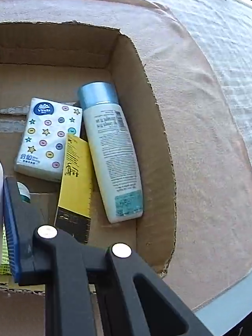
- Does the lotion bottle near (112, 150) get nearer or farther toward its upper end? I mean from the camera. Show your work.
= Ends: upper (92, 82); lower (125, 221)
Axis, lower to upper (right, down, forward): [-0.25, -0.95, 0.20]
Result: Farther
